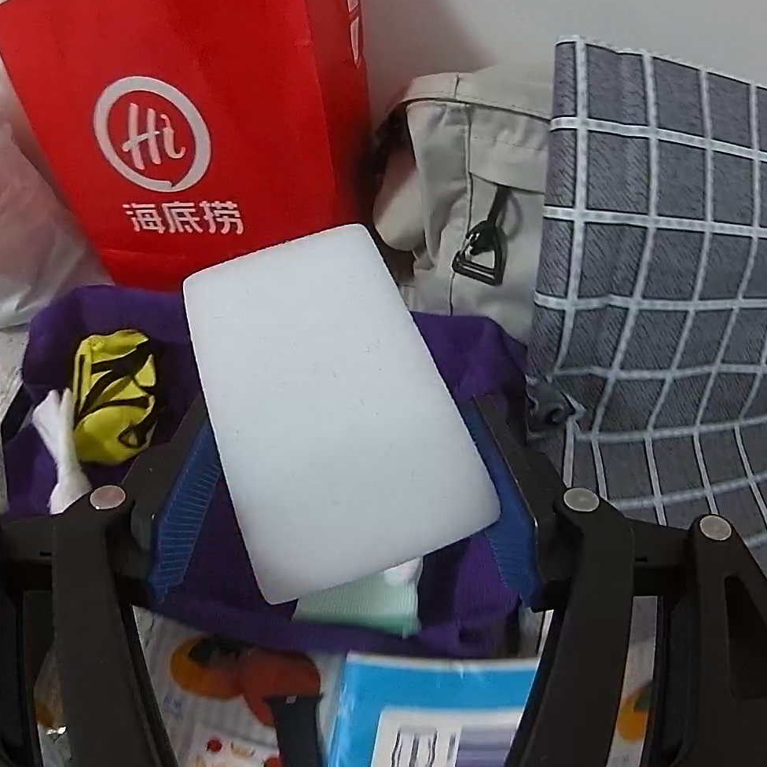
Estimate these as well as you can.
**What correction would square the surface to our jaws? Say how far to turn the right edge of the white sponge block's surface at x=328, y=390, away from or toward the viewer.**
turn it 6 degrees away from the viewer

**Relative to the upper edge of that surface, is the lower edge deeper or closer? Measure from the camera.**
closer

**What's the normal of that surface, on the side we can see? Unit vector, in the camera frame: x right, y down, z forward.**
[-0.04, -0.44, -0.90]

